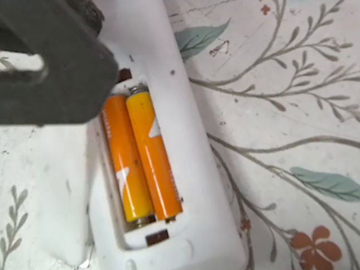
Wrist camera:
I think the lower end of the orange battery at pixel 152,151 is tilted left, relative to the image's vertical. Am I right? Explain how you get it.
Ends: lower 169,218; upper 135,87
Result: no
